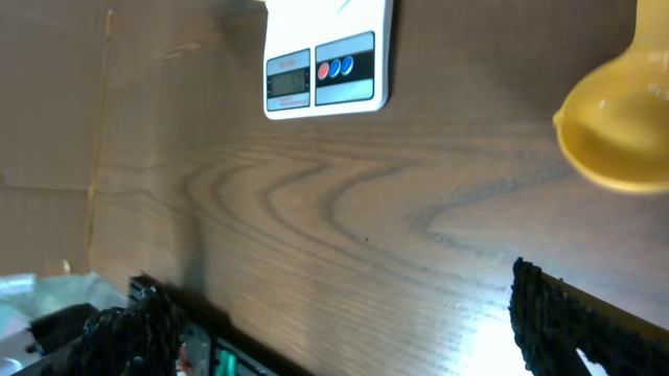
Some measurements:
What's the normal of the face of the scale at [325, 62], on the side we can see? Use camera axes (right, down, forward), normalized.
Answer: x=-0.66, y=0.07, z=-0.75
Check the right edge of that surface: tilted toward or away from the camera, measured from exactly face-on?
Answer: Toward the camera.
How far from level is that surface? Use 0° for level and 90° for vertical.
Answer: 7°.
